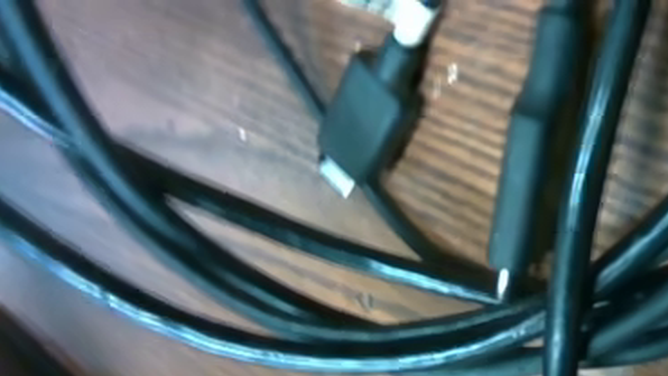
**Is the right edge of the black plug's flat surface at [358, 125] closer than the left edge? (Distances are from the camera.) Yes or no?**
Yes.

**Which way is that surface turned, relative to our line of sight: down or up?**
Down.

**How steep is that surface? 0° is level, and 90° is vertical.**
7°.

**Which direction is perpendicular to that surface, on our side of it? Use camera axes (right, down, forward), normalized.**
[-0.74, 0.23, -0.63]

